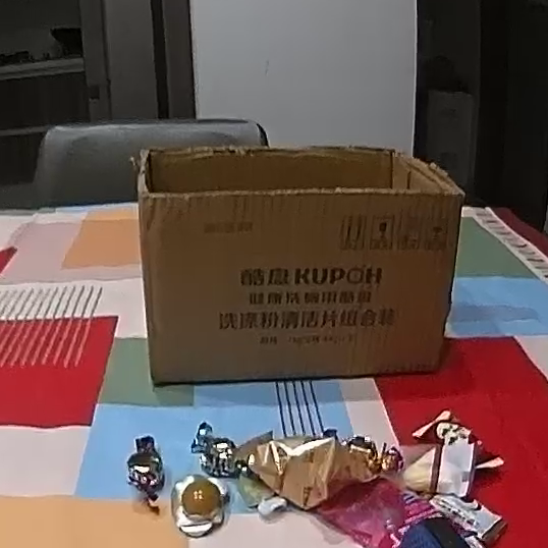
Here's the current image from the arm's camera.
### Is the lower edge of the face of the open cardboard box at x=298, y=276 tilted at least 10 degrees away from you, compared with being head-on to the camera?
Yes

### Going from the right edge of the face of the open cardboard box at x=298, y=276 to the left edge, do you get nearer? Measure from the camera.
Yes

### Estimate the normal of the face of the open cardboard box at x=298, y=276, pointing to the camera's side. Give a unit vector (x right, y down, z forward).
[0.15, 0.42, -0.90]

